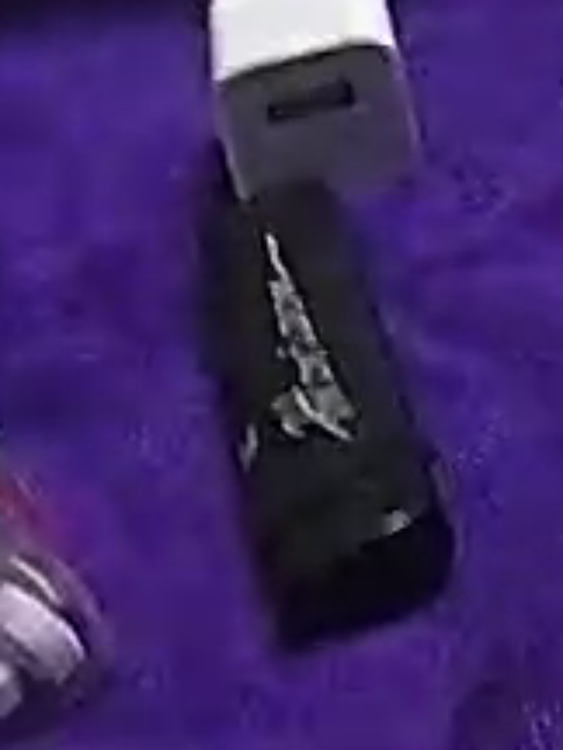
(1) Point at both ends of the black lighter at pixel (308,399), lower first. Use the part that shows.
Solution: (368,630) and (251,169)
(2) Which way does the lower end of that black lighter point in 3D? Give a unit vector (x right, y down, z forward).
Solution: (0.15, 0.59, -0.79)
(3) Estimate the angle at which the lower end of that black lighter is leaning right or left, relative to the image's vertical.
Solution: 14° right
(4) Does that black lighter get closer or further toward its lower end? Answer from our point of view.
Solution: Closer
